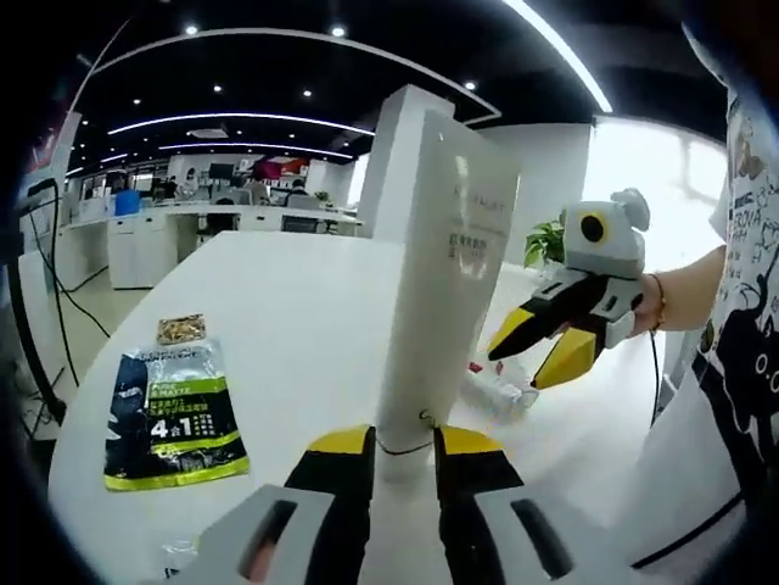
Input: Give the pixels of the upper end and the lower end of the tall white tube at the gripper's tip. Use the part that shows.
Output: (x=476, y=117) and (x=392, y=476)
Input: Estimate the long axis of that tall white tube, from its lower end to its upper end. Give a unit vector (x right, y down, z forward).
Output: (0.14, -0.92, -0.36)
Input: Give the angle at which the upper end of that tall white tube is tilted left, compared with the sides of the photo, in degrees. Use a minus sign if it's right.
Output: -13
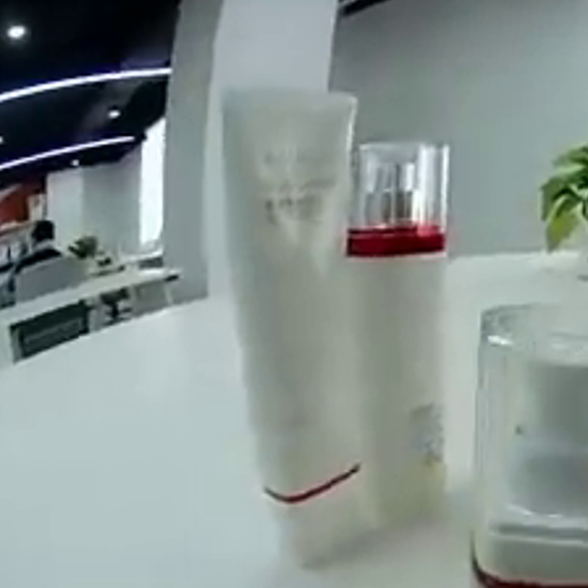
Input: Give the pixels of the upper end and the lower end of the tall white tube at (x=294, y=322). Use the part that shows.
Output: (x=294, y=84) and (x=327, y=560)
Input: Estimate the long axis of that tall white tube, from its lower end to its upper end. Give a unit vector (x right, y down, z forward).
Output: (-0.09, -0.99, -0.10)
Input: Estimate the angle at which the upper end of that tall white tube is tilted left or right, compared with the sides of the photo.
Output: 4° left.
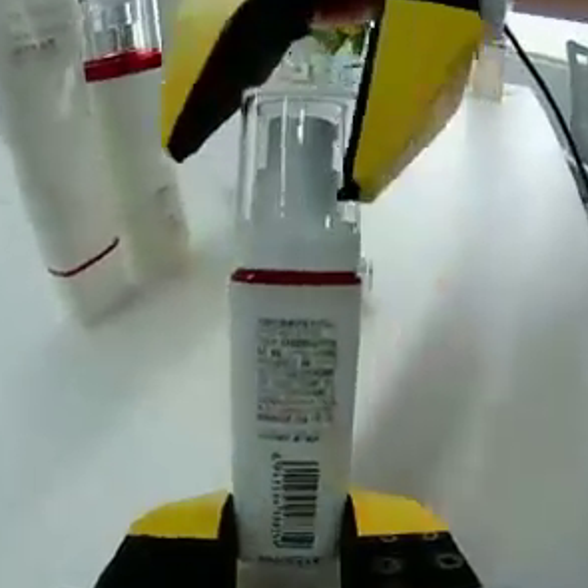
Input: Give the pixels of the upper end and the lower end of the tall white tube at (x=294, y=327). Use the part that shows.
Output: (x=289, y=90) and (x=296, y=563)
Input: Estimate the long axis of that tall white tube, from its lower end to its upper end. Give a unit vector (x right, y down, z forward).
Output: (-0.02, -0.98, -0.20)
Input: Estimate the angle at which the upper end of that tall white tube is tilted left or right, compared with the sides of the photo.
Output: 1° left.
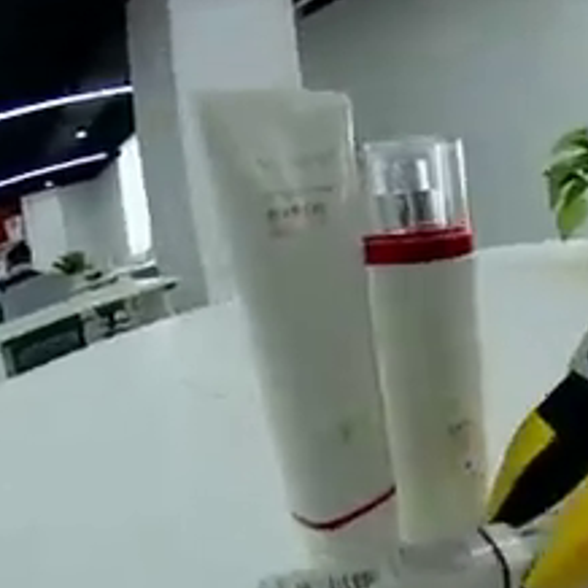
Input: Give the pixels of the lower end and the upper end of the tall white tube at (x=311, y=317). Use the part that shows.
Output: (x=353, y=559) and (x=278, y=77)
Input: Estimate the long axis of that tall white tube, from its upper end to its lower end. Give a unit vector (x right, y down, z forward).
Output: (0.16, 0.98, 0.08)
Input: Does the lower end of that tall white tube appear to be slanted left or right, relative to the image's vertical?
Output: Right.
